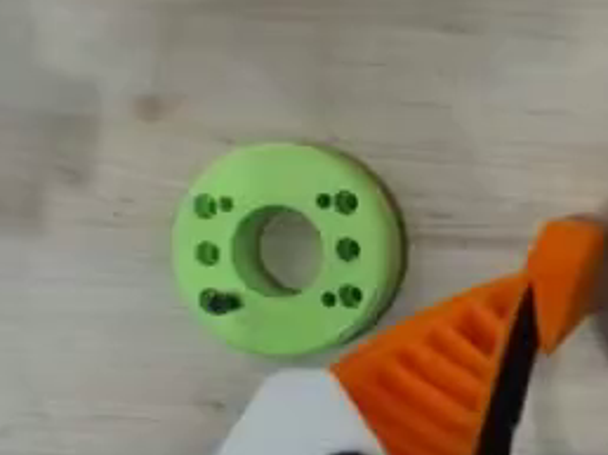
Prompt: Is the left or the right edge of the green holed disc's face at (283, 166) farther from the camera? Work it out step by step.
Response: Normal (right, down, forward): (-0.42, 0.03, -0.90)
Result: Left

